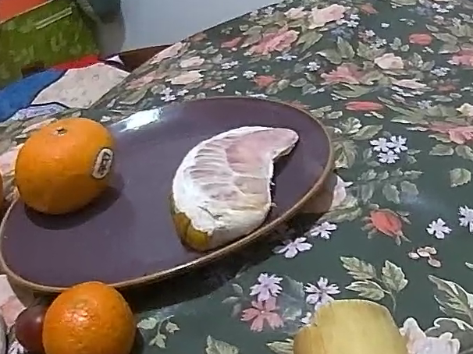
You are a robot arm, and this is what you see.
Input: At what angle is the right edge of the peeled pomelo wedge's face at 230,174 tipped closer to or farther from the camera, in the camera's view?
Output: 7 degrees farther
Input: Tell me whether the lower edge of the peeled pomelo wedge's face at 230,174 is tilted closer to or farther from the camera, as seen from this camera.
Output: Closer
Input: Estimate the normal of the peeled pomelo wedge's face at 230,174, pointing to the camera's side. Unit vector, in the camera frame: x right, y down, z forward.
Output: [0.07, -0.87, -0.50]
